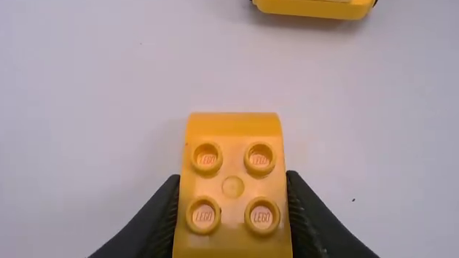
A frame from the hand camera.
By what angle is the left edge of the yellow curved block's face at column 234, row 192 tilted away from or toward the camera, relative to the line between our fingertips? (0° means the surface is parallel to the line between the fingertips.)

away by 1 degree

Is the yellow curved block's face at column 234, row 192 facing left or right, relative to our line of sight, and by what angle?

left by 1 degree

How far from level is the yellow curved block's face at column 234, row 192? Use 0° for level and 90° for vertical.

3 degrees

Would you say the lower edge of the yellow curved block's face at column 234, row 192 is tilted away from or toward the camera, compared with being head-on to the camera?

toward

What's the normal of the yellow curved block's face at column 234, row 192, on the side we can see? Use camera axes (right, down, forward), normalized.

[-0.03, -0.37, -0.93]

